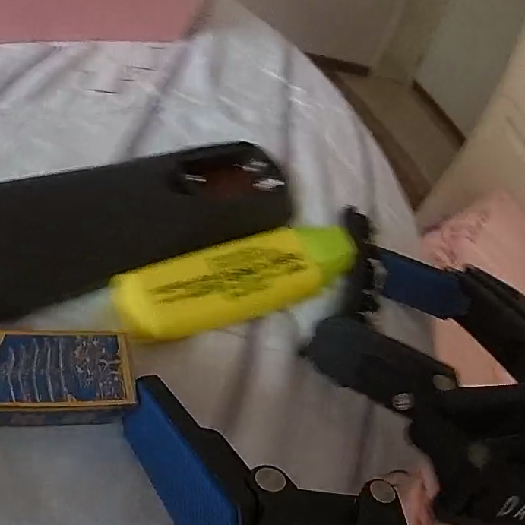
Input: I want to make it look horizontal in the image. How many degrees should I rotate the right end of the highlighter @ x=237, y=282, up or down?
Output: turn it 16° down
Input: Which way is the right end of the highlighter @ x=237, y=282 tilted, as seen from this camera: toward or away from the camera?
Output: away from the camera
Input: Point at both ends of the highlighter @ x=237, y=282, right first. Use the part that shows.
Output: x=355, y=244 and x=115, y=314
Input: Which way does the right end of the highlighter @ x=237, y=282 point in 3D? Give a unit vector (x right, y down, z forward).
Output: (0.71, -0.18, 0.68)
